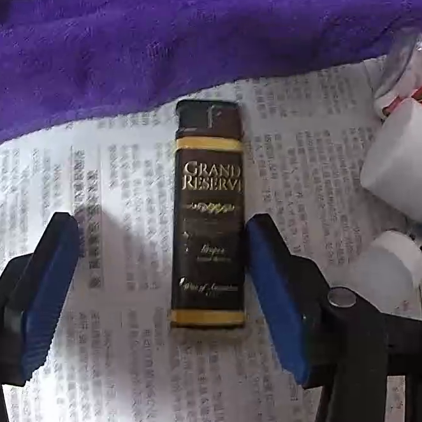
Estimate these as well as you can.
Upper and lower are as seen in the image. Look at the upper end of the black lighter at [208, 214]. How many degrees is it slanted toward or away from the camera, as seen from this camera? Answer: away by 14 deg
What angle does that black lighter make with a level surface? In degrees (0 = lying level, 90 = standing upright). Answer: 2 deg
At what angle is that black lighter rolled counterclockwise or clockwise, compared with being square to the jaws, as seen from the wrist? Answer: clockwise by 2 deg
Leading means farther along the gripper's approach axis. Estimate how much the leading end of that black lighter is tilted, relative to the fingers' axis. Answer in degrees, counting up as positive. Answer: 49
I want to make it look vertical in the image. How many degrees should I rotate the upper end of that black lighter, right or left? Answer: 0 deg
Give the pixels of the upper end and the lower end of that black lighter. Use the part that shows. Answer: [206, 98] and [207, 329]
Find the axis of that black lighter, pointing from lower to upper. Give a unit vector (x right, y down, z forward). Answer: x=-0.01, y=-0.97, z=0.22
